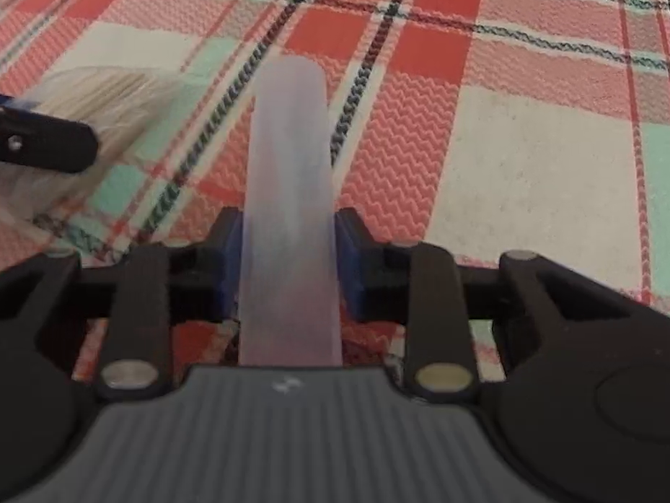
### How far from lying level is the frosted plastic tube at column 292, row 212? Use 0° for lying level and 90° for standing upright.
7°

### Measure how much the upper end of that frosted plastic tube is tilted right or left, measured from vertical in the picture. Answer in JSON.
{"direction": "right", "degrees": 1}

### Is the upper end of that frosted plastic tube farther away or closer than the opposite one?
farther away

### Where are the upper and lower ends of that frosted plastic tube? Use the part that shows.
column 294, row 57 and column 289, row 366

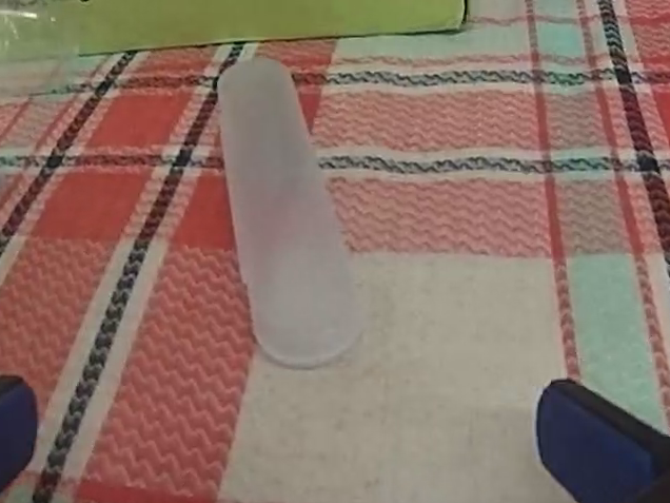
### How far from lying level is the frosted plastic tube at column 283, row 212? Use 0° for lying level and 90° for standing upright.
2°

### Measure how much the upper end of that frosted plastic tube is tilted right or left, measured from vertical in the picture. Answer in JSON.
{"direction": "left", "degrees": 15}

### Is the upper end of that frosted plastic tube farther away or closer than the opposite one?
farther away

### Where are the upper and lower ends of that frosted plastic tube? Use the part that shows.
column 243, row 60 and column 322, row 364

